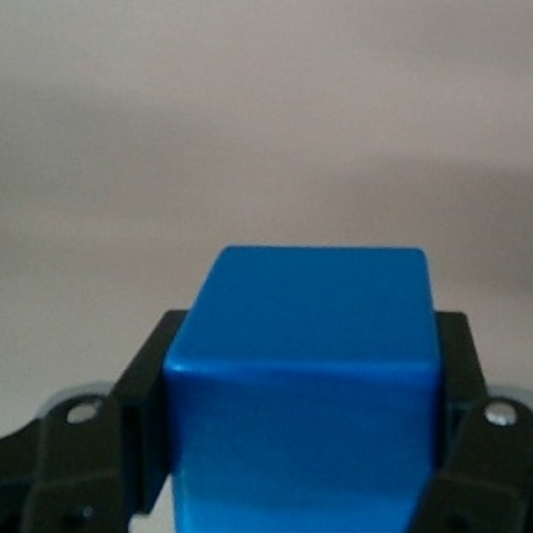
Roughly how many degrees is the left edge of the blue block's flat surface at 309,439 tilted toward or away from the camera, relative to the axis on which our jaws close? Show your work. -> Normal (right, down, forward): x=-0.13, y=0.39, z=-0.91
Line between the fingertips: x=0.99, y=0.00, z=-0.13
Result: 1 degree away
